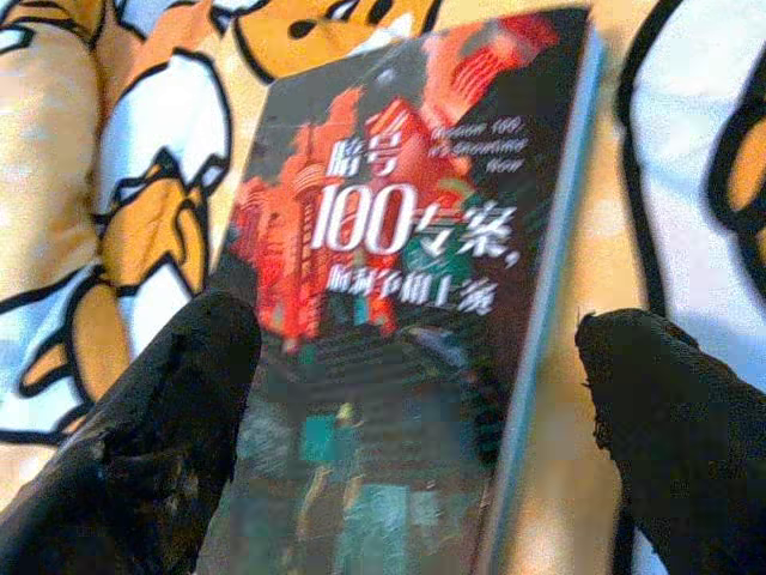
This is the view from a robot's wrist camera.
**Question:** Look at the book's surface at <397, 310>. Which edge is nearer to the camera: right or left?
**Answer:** the right edge

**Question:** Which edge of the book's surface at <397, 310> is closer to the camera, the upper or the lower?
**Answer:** the lower edge

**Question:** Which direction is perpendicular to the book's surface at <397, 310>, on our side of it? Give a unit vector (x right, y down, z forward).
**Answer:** [-0.58, -0.26, -0.77]

